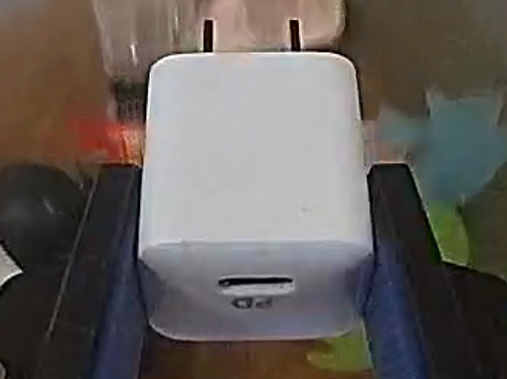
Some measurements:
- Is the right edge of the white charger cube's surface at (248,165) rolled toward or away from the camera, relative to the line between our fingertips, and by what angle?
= Toward the camera by 3°.
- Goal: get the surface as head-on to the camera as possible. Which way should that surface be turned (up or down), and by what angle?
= Turn it down by 34°.
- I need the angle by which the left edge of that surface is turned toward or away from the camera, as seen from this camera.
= Away from the camera by 3°.
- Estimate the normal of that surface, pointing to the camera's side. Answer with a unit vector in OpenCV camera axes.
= (-0.03, -0.54, -0.84)
